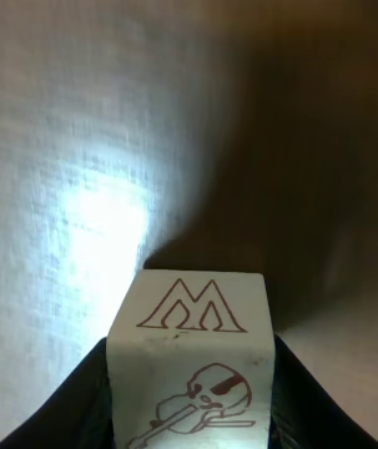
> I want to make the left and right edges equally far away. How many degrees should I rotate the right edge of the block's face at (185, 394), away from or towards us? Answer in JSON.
{"turn": "away", "degrees": 7}
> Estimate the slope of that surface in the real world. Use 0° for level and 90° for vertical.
7 deg
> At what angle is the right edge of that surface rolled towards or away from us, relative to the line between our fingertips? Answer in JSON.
{"direction": "towards", "degrees": 5}
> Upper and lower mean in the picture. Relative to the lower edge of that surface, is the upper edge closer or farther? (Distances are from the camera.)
Closer
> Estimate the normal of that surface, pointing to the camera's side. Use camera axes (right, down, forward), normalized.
[-0.08, 0.28, -0.96]
